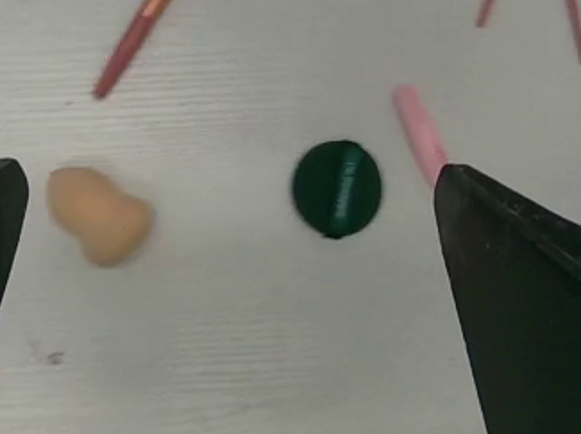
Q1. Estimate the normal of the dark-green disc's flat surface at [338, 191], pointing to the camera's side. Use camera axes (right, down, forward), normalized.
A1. x=0.24, y=0.05, z=-0.97

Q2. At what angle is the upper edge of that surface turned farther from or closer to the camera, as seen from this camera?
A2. Closer to the camera by 1°.

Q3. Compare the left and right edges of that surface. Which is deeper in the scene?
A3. The right edge.

